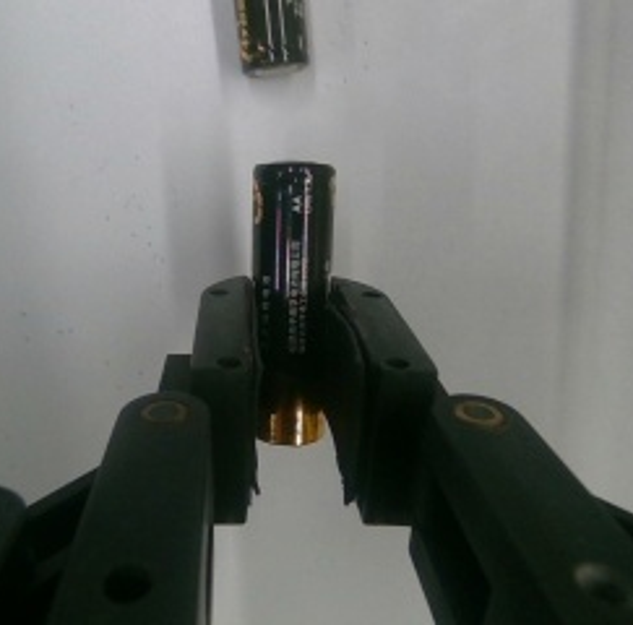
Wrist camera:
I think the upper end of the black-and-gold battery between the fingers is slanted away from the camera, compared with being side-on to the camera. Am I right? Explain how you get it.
Ends: upper x=301, y=162; lower x=284, y=444
Axis, lower to upper (right, down, forward): x=0.07, y=-0.97, z=-0.25
Result: No
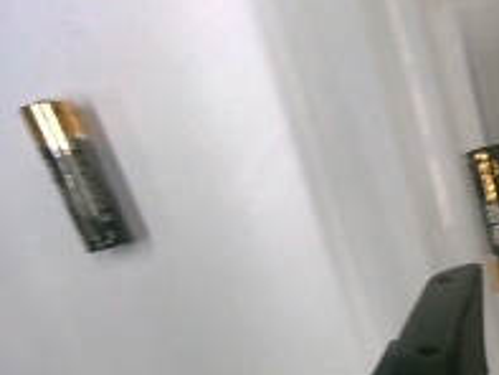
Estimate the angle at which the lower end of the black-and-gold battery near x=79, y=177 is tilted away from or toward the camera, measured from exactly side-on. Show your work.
Ends: lower x=109, y=247; upper x=45, y=100
Axis, upper to lower (right, down, forward): x=0.28, y=0.96, z=-0.08
Result: 8° toward the camera
